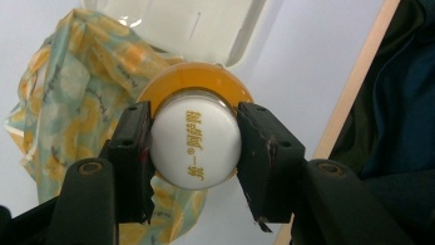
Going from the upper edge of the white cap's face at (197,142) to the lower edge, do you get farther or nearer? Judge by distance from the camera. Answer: farther
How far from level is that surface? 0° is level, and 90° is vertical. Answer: 7 degrees
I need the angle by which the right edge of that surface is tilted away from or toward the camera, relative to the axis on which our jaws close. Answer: 4 degrees toward the camera
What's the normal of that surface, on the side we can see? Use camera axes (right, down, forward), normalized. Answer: x=0.10, y=0.23, z=-0.97
